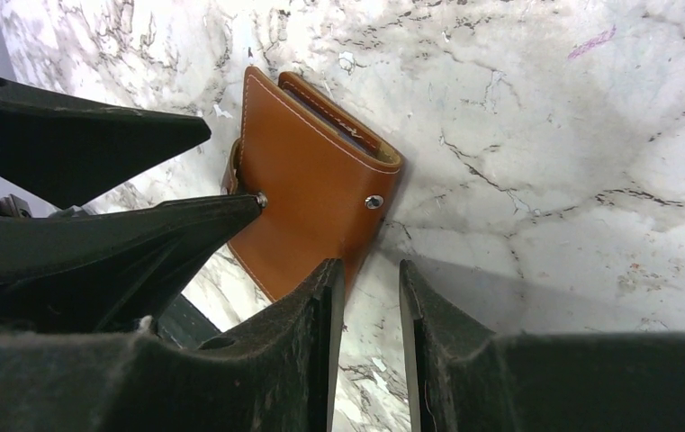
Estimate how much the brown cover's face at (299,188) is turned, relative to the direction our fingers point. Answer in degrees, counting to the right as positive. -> -41
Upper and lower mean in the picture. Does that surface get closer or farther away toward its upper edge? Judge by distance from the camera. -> Closer.
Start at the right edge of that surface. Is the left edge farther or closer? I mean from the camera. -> Farther.
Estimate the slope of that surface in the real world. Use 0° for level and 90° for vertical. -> 2 degrees.
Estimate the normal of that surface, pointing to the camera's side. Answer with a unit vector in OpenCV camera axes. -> (-0.68, 0.30, -0.67)
